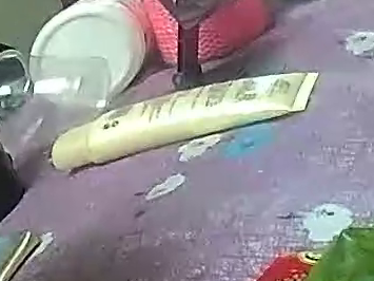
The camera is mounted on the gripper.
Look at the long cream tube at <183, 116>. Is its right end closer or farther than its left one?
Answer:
Closer
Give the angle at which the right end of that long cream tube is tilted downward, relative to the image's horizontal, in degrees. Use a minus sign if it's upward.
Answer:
-14
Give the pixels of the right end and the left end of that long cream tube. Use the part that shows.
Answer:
<318, 89> and <51, 157>
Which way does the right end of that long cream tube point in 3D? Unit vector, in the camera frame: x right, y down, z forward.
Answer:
(0.93, -0.17, -0.32)
